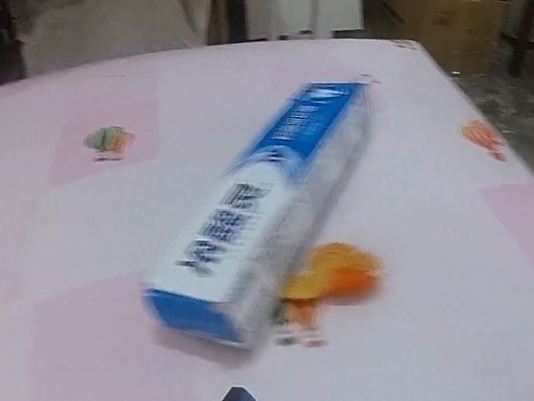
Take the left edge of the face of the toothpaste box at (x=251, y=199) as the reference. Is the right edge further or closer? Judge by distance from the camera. Closer
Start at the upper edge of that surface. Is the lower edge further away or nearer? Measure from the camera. Nearer
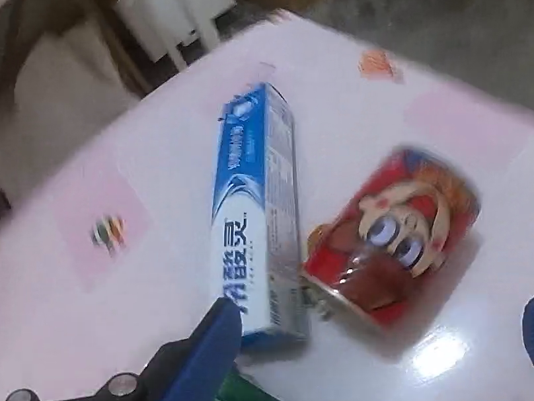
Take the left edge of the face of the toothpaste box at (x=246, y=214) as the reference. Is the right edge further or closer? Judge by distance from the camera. Closer
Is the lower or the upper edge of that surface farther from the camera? The upper edge
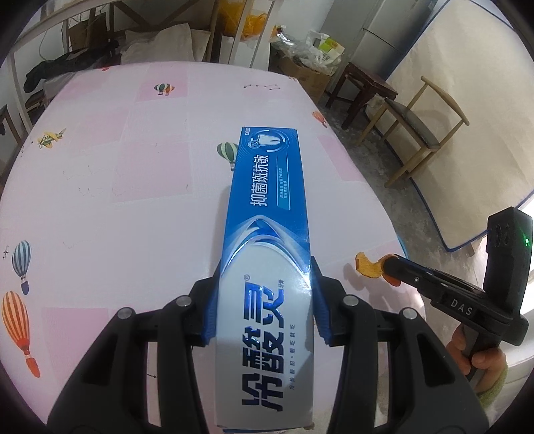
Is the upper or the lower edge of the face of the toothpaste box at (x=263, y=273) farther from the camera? The upper edge
